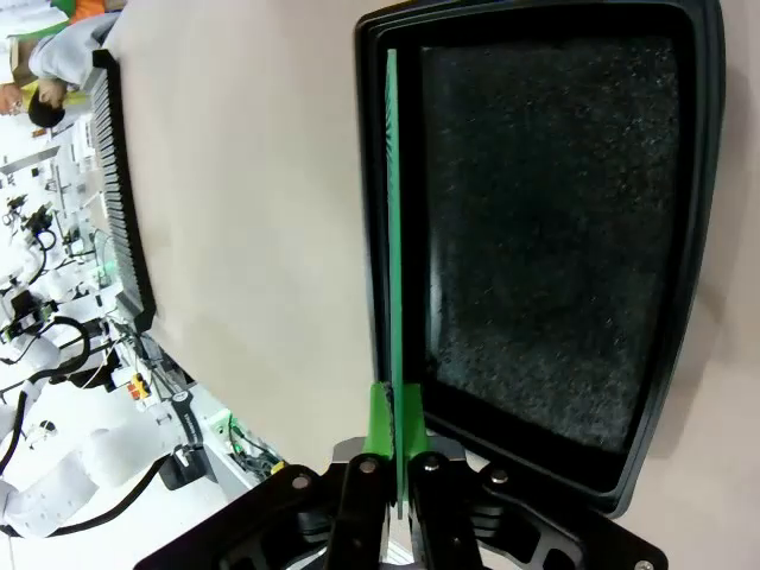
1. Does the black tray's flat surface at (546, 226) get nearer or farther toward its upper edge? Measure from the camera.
nearer
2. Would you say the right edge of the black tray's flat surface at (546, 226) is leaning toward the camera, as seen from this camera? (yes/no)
yes
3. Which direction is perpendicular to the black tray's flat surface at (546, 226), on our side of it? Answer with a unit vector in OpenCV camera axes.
[-0.73, 0.27, -0.63]
